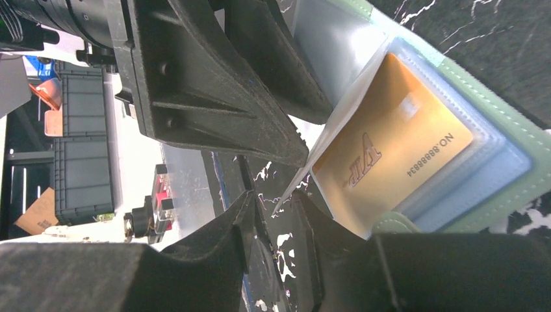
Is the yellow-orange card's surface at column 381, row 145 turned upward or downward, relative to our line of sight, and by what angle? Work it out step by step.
Normal (right, down, forward): [-0.91, 0.02, -0.41]
Result: 0 deg.

